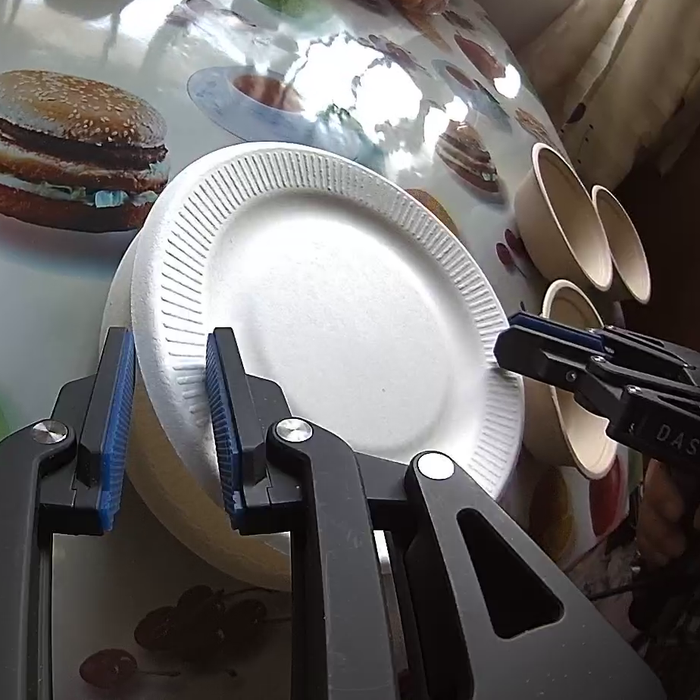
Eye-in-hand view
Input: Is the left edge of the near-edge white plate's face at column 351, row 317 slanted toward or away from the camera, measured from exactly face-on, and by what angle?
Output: toward the camera by 41°
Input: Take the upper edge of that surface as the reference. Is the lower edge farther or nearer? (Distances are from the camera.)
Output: nearer
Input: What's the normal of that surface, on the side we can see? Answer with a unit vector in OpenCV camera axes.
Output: (0.61, -0.33, -0.72)
